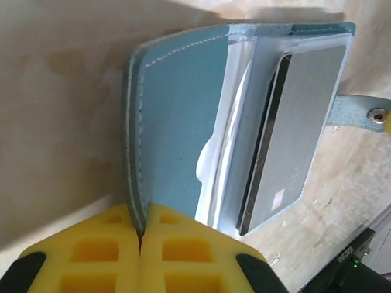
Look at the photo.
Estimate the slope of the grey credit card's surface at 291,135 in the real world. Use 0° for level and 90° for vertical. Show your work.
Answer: Normal (right, down, forward): [0.70, 0.41, -0.58]
Up: [0.70, 0.44, -0.57]
Result: 2°
